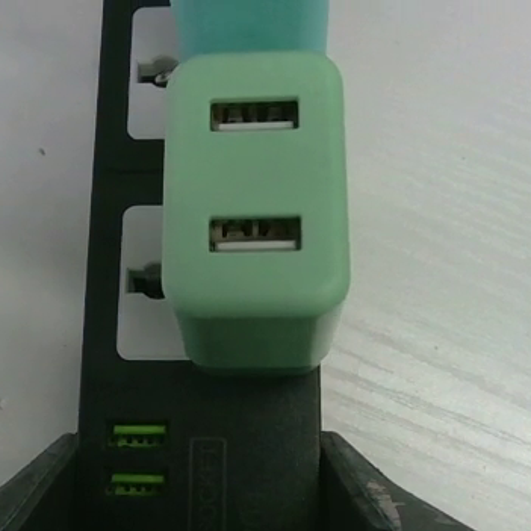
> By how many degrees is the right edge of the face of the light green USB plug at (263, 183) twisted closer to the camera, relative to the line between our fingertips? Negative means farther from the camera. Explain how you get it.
Normal (right, down, forward): (0.02, -0.33, -0.94)
Line between the fingertips: (1.00, 0.00, 0.09)
Result: 4
